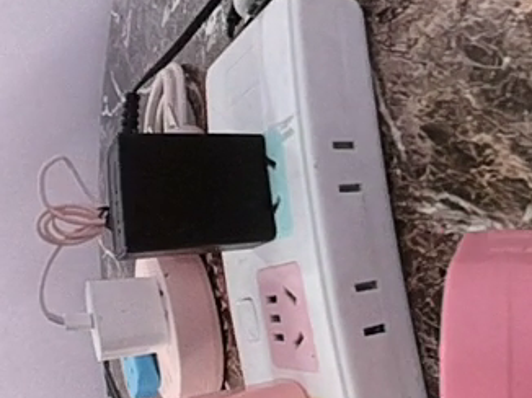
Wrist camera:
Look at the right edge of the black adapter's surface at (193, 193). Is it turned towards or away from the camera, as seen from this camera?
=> Away from the camera
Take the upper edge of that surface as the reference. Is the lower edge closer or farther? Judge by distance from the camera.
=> Closer
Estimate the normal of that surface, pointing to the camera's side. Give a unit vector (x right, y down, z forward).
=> [0.40, -0.18, -0.90]
